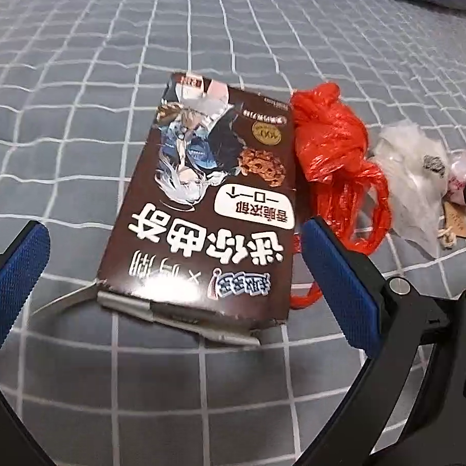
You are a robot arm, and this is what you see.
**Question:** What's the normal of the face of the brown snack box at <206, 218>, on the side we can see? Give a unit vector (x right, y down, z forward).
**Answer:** [0.26, -0.37, -0.89]

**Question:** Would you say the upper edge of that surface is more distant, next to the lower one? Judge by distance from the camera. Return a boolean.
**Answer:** true

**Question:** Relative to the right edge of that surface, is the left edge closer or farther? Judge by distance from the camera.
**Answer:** closer

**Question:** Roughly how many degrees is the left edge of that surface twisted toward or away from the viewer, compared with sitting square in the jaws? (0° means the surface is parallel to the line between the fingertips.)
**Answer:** toward by 5 degrees

